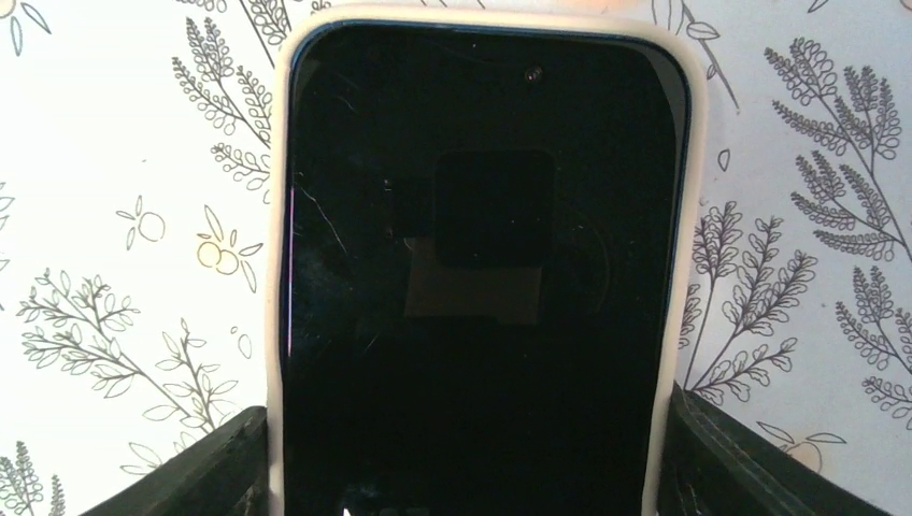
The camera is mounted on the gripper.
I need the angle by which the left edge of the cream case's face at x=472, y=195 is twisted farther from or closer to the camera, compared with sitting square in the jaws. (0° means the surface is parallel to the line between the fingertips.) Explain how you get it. Normal (right, down, forward): x=0.02, y=0.11, z=-0.99
Line between the fingertips: x=1.00, y=-0.01, z=-0.04
Result: 3° closer
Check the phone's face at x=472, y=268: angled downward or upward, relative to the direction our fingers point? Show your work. Normal (right, down, forward): x=0.01, y=0.10, z=-1.00
Fingers: x=0.03, y=-0.42, z=0.91
Result: Up
